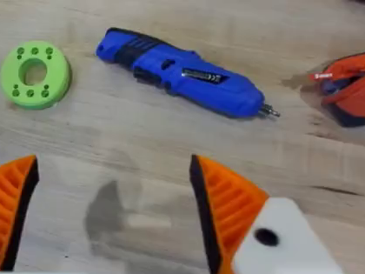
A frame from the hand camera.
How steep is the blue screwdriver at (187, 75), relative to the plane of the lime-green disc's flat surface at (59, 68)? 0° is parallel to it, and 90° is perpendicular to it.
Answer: 4°
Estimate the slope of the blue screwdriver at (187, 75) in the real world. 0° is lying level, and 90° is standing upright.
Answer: 4°
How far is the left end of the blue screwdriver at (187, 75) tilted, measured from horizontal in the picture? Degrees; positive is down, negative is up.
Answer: -25
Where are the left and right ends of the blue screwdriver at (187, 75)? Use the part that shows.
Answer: (101, 35) and (278, 117)
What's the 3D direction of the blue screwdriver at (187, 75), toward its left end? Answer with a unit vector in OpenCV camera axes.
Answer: [-0.88, -0.47, 0.07]
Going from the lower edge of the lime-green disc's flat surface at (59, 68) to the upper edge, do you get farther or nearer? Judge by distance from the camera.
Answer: farther
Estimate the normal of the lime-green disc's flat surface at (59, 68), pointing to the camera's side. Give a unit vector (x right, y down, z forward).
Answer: [0.11, -0.22, -0.97]
